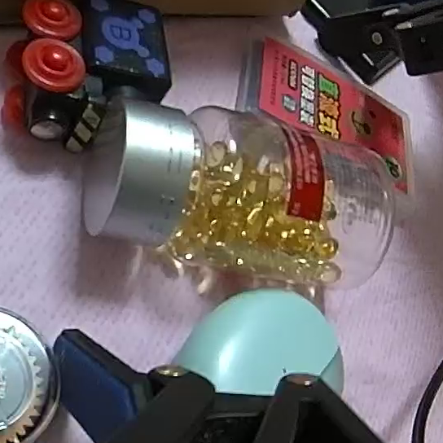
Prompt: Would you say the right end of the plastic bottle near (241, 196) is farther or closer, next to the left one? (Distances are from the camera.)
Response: farther

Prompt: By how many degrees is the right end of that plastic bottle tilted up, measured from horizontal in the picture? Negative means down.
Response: -13

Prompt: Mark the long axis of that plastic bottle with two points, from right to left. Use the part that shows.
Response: (392, 232) and (86, 162)

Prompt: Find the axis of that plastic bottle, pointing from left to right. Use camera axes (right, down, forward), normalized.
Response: x=0.90, y=0.18, z=0.40

